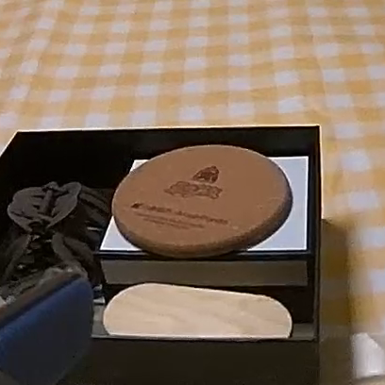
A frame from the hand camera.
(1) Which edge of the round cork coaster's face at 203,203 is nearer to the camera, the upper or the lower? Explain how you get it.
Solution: Normal (right, down, forward): [-0.12, -0.82, -0.56]
Result: The lower edge.
